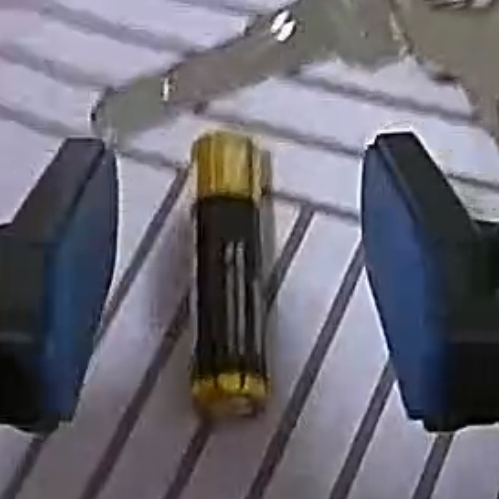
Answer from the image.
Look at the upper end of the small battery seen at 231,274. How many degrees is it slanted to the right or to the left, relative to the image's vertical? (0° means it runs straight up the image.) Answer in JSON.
{"direction": "none", "degrees": 0}
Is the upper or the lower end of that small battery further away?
Upper
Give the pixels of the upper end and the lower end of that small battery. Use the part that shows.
232,130 and 230,417
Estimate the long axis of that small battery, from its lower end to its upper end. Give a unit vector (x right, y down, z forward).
[0.00, -0.90, 0.43]
